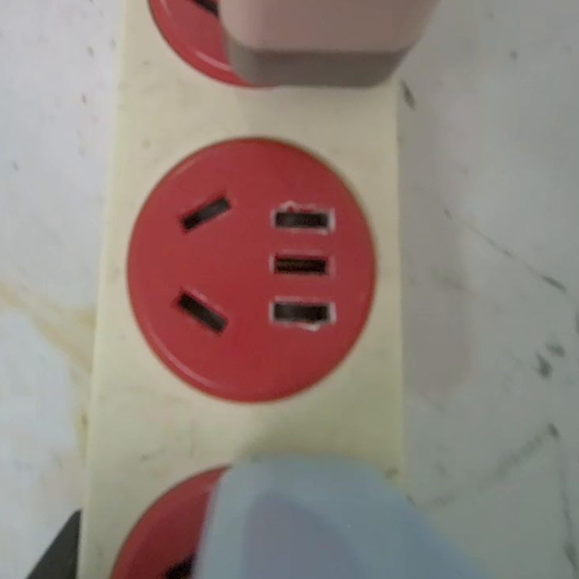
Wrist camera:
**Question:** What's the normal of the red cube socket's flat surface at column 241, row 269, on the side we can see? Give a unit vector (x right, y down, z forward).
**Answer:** x=0.09, y=-0.06, z=-0.99

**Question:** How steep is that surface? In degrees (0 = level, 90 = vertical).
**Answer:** 1 deg

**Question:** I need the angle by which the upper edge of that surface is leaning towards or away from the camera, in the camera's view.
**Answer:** 6 deg away from the camera

